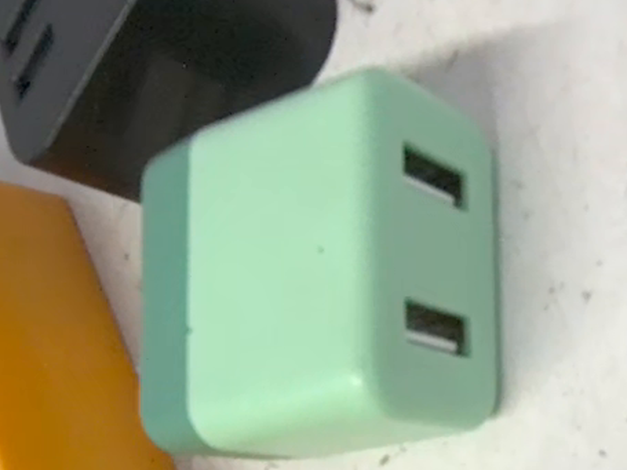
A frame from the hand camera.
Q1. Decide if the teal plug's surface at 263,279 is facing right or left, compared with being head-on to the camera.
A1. Left

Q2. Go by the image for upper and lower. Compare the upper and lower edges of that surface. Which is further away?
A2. Upper

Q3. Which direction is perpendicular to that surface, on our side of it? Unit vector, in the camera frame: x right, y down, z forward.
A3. x=-0.72, y=-0.22, z=-0.66

